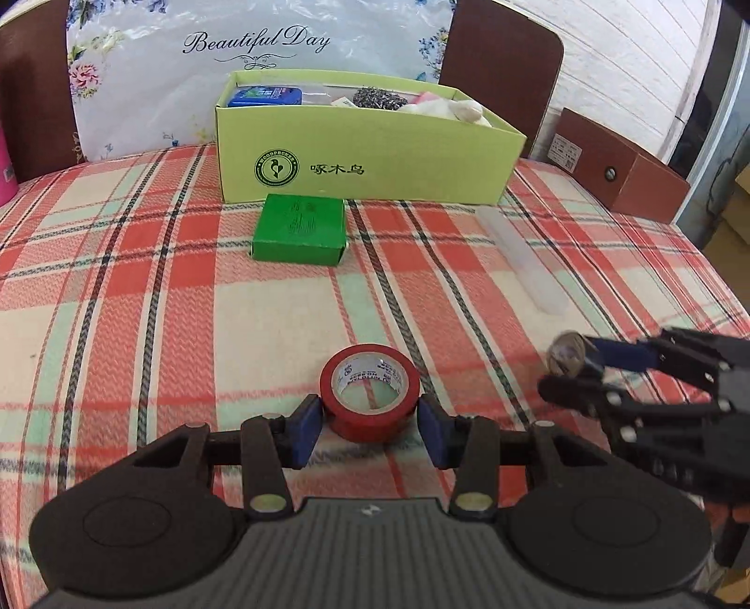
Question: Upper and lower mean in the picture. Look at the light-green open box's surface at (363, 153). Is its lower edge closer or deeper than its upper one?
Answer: Deeper

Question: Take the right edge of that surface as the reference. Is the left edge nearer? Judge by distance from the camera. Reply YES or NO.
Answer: YES

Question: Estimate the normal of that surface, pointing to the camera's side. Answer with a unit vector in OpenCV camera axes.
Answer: x=0.25, y=0.77, z=-0.59

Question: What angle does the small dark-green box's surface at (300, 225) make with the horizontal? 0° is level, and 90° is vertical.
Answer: 4 degrees

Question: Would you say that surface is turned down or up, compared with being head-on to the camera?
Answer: Up

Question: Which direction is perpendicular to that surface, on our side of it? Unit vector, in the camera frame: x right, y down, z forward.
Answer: x=0.16, y=-0.62, z=-0.77

